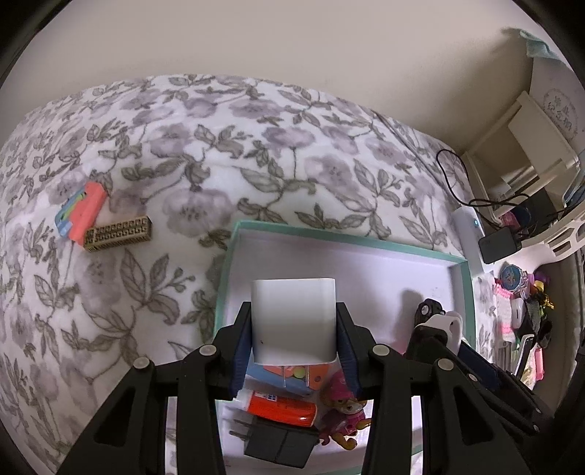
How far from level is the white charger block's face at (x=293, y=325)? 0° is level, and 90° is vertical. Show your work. Normal (right, down, forward): x=0.03, y=-0.21, z=-0.98
Up: x=0.22, y=-0.39, z=-0.89
Result: 16 degrees
